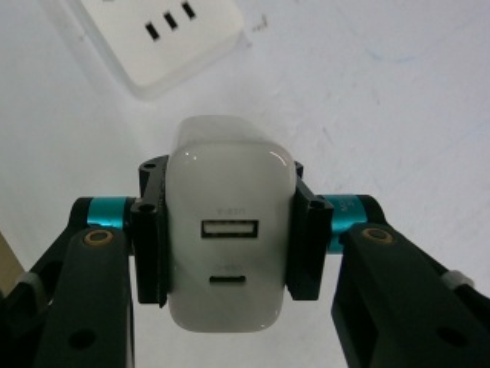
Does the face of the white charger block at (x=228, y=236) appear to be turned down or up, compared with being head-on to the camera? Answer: down
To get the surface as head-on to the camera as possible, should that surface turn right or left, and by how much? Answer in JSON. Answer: {"turn": "left", "degrees": 7}
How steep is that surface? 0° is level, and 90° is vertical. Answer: 19°
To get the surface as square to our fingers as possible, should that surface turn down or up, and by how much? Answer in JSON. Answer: {"turn": "down", "degrees": 2}
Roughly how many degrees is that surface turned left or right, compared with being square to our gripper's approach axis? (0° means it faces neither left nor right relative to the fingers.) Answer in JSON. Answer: {"direction": "left", "degrees": 1}
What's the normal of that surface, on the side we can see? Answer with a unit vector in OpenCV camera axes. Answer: x=0.16, y=0.27, z=-0.95
